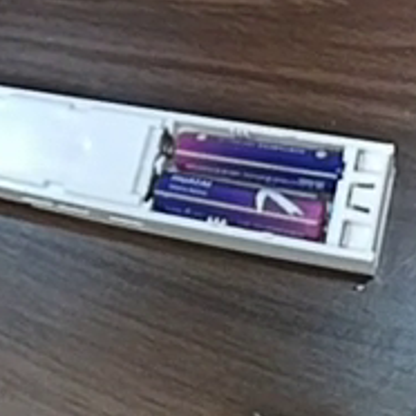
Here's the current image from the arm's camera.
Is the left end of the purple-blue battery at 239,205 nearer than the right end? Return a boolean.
False
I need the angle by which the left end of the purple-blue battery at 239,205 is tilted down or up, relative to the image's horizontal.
10° up
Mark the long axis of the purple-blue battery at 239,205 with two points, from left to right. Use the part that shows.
153,189 and 326,221
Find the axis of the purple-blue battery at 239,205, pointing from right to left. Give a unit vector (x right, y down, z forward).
x=-0.94, y=-0.18, z=0.28
